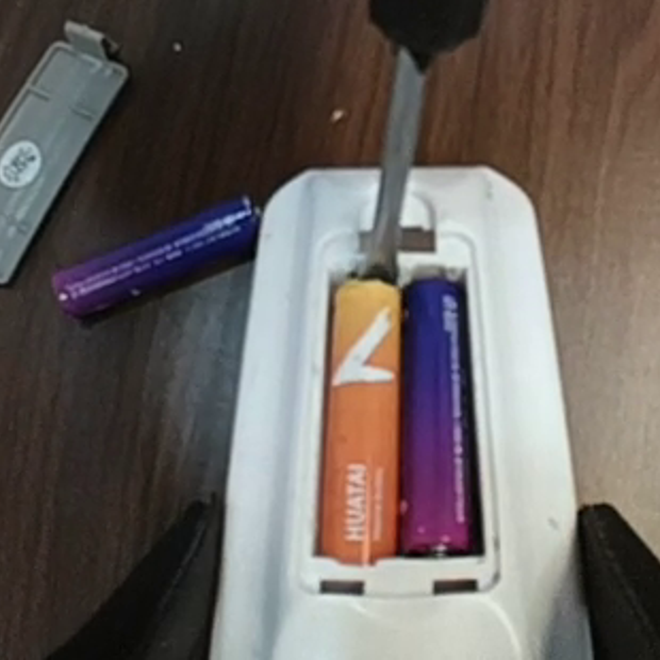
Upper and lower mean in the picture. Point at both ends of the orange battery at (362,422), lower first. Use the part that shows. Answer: (356,563) and (368,281)
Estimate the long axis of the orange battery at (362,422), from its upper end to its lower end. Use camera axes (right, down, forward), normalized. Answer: [-0.07, 0.89, -0.46]
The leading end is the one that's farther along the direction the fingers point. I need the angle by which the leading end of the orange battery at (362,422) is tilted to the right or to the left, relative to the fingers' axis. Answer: Right by 1°
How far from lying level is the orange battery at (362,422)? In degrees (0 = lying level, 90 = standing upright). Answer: 17°
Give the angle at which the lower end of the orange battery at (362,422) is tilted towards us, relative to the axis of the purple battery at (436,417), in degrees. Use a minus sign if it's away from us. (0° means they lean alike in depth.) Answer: -2
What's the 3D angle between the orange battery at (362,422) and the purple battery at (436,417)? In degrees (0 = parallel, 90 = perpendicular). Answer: 3°
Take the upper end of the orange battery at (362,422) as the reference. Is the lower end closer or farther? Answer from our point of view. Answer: Closer
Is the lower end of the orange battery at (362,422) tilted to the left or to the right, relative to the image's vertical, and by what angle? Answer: Left by 2°
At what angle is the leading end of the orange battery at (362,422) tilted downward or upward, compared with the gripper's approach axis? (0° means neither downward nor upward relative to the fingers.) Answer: Up by 25°
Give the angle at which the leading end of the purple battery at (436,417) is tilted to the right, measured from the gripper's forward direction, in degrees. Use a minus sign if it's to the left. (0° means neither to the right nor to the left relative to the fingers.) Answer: -1
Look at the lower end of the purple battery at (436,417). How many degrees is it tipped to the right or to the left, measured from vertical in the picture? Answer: Right by 2°
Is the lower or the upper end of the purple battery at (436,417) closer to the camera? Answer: Lower
